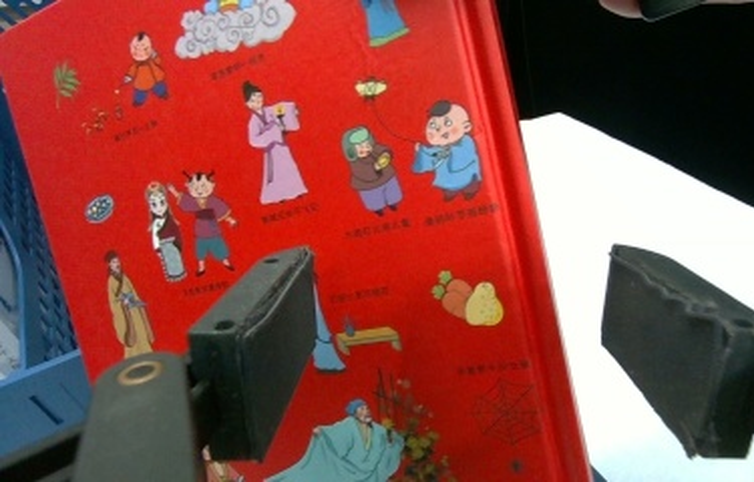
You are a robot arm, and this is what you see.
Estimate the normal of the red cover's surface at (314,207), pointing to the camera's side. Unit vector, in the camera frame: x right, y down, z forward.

(-0.40, 0.15, -0.90)

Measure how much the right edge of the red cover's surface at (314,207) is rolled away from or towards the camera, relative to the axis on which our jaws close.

towards the camera by 18°

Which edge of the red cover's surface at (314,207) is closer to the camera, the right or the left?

the right edge

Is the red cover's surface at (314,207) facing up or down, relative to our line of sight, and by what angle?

down by 6°

